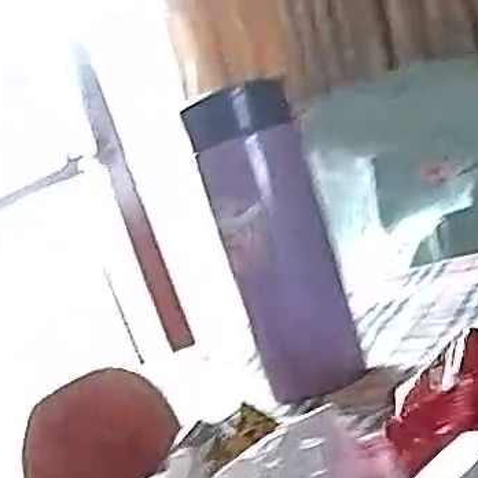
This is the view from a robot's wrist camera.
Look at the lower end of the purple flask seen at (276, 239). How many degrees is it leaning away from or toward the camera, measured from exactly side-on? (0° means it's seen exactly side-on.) 0 degrees
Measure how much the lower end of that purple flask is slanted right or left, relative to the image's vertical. 17 degrees right
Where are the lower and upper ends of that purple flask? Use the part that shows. (325, 395) and (230, 87)
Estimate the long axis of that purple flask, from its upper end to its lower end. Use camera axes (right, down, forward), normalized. (0.31, 0.95, -0.02)
